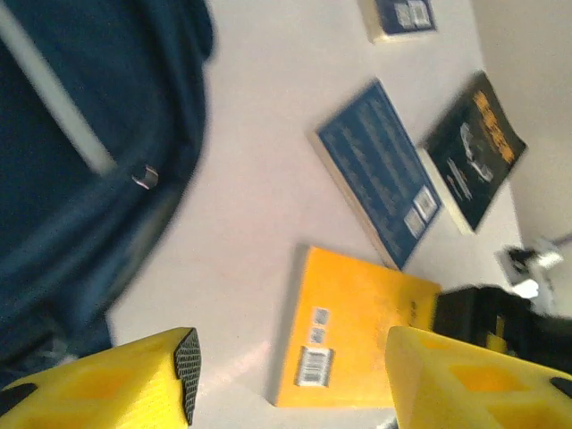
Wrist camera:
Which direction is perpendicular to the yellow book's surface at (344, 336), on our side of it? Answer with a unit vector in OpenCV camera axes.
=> (0.55, -0.03, -0.84)
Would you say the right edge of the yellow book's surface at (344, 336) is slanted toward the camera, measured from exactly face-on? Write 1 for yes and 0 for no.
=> 0
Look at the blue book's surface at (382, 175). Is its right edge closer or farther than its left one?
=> farther
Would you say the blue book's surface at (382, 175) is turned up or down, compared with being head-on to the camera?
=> up
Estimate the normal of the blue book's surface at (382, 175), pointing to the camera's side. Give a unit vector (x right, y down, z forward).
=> (0.57, -0.08, -0.82)
